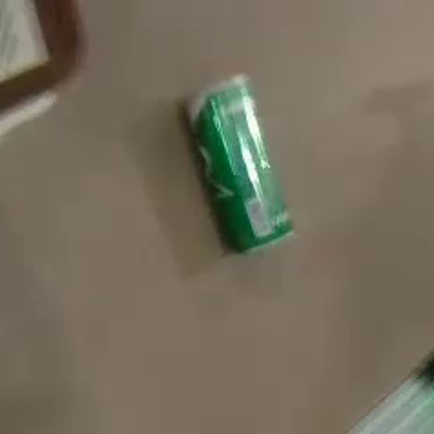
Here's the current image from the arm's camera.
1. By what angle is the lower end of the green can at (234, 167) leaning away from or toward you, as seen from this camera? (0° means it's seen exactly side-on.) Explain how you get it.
Ends: lower (261, 247); upper (208, 85)
Axis, upper to lower (right, down, forward): [0.36, 0.93, 0.06]
Result: 0°
